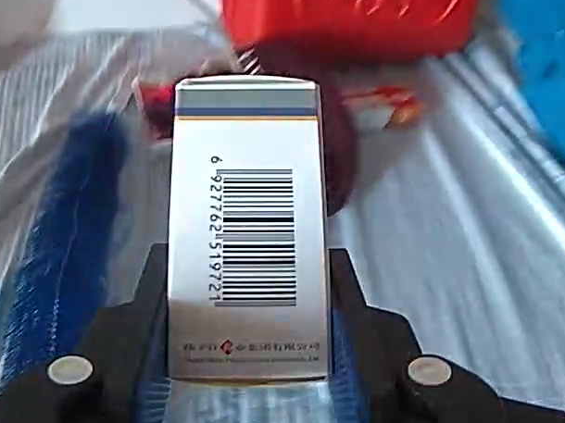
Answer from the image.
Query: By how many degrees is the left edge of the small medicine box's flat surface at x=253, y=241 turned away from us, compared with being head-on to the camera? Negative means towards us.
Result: 0
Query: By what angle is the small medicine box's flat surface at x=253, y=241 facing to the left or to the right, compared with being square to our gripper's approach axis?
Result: left by 2 degrees
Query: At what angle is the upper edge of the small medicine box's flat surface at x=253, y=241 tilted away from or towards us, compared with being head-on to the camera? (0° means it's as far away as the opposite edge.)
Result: away by 8 degrees
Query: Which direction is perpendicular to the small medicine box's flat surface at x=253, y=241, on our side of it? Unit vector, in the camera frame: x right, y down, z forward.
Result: [0.06, -0.19, -0.98]
